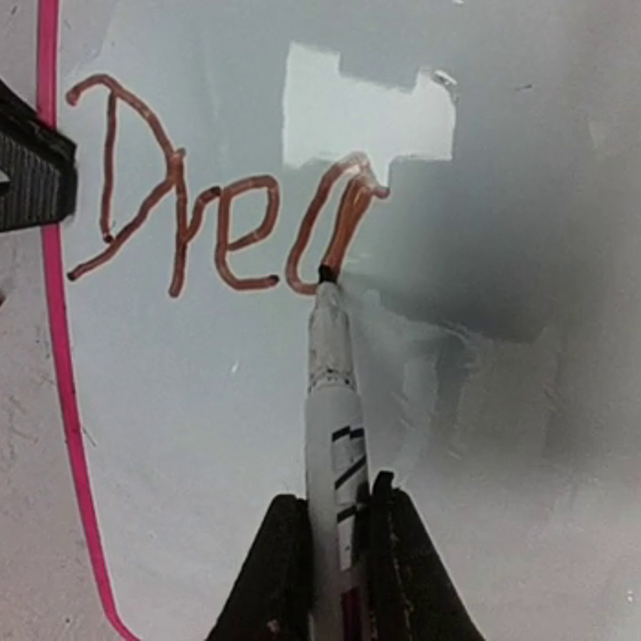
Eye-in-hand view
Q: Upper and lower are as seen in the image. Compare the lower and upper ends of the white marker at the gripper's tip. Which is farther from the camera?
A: The upper end
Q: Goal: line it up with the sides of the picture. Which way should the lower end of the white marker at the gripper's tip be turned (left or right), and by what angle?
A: Turn it 3 deg left
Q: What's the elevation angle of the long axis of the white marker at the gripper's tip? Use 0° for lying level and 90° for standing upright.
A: 26 deg
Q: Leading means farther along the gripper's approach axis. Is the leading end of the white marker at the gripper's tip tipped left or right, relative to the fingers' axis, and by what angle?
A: 2 deg left
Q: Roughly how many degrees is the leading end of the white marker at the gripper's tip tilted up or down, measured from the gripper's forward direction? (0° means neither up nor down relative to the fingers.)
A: 1 deg up
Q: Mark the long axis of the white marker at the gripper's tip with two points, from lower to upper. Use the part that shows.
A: (346,640) and (326,268)
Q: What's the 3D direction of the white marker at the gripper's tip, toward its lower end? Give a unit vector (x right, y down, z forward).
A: [0.02, 0.61, -0.79]
